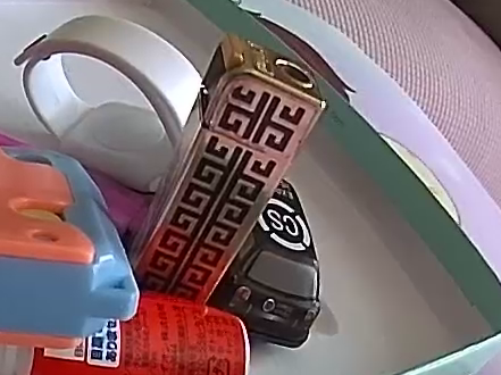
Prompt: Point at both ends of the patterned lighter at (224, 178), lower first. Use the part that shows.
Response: (158, 300) and (285, 55)

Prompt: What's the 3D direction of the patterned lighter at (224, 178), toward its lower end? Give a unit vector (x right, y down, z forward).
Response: x=-0.44, y=0.73, z=0.52

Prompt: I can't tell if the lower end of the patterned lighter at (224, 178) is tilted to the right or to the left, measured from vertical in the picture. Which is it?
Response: left

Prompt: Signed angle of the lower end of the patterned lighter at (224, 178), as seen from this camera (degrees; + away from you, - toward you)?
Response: 33

